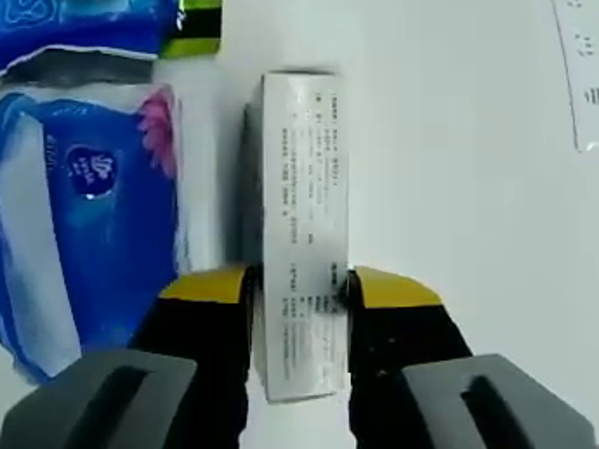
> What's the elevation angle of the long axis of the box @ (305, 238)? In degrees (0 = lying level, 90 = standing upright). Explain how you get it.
Ends: upper (303, 72); lower (305, 401)
Axis, lower to upper (right, down, forward): x=-0.01, y=-0.99, z=-0.13
Up: x=0.20, y=0.18, z=-0.96
Result: 4°
